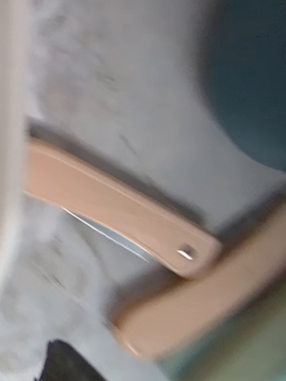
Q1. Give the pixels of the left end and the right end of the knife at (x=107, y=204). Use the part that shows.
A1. (x=21, y=156) and (x=212, y=264)

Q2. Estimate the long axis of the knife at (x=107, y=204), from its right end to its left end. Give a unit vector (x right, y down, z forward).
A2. [-0.72, -0.42, -0.56]

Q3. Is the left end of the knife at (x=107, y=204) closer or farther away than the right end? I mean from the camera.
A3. closer

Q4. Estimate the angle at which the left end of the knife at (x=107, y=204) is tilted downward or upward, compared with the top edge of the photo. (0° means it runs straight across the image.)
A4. 30° up

